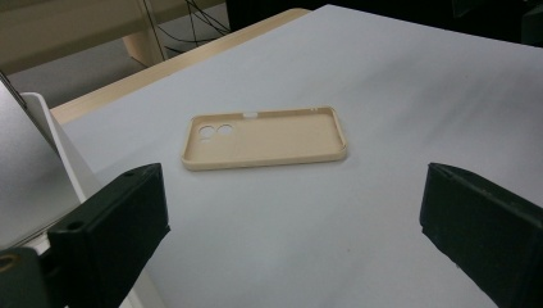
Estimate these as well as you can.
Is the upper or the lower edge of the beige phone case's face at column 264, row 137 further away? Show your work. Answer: Normal (right, down, forward): x=-0.05, y=-0.71, z=-0.70
Result: the upper edge
